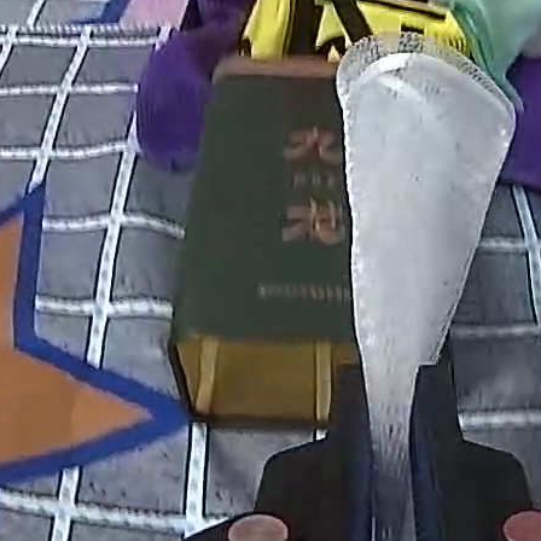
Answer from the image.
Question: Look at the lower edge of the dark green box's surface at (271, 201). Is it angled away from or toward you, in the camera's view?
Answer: toward me

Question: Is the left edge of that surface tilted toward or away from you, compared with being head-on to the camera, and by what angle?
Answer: 4° away from me

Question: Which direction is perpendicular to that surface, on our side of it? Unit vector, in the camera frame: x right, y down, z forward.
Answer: (-0.06, -0.57, -0.82)

